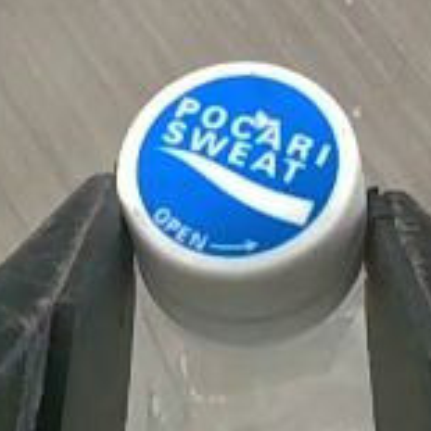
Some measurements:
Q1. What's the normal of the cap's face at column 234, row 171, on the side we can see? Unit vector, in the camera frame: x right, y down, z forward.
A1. (-0.11, -0.39, -0.92)

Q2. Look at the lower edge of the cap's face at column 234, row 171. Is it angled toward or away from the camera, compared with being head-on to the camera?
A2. Toward

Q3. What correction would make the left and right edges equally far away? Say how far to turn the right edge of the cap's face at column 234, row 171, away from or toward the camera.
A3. Turn it away from the camera by 6 deg

